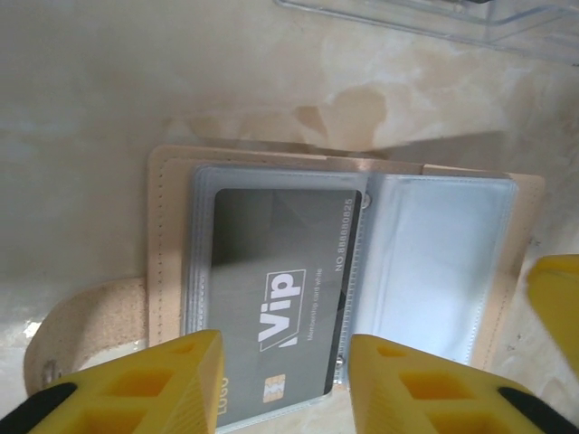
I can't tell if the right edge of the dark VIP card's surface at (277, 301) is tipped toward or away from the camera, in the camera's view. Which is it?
away
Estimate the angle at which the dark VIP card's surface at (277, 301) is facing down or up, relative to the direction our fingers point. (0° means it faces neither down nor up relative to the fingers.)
9° up
